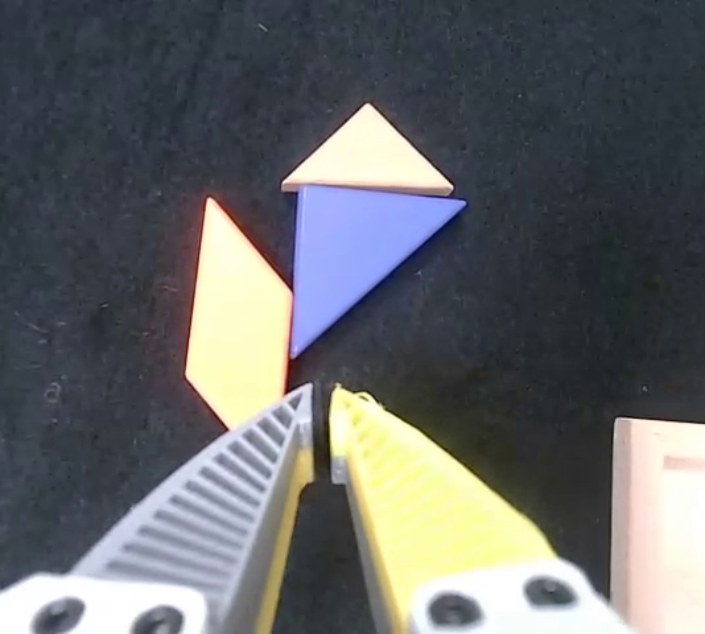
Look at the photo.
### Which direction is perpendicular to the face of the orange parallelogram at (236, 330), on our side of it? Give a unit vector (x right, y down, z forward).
x=-0.06, y=-0.04, z=-1.00

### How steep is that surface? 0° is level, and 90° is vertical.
13 degrees

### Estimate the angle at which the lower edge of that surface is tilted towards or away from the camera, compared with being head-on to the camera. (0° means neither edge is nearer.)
1 degree towards

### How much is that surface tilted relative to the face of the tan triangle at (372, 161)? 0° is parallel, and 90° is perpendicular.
10 degrees

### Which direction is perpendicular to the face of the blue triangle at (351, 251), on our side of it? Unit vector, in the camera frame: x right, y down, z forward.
x=0.15, y=-0.14, z=-0.98

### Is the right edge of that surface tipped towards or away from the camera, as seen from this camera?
away

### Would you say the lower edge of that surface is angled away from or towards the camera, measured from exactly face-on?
towards

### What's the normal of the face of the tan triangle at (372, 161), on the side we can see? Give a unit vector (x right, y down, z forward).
x=0.10, y=-0.11, z=-0.99

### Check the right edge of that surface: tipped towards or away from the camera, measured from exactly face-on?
away

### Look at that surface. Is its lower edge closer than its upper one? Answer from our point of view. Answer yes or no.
yes

